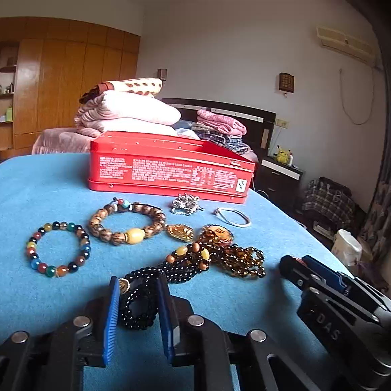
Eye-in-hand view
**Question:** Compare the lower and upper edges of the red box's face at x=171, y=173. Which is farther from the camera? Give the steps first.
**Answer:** Normal (right, down, forward): (0.28, 0.37, -0.89)
Result: lower

